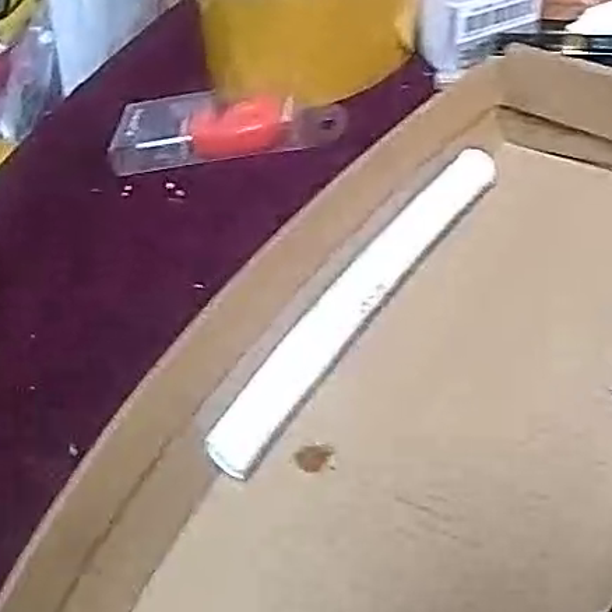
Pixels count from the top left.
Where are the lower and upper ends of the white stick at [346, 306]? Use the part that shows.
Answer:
[218, 470] and [489, 153]
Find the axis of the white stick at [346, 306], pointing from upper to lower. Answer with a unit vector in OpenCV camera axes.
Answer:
x=-0.62, y=0.63, z=-0.47
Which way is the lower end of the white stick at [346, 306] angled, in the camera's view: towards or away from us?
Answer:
Towards.
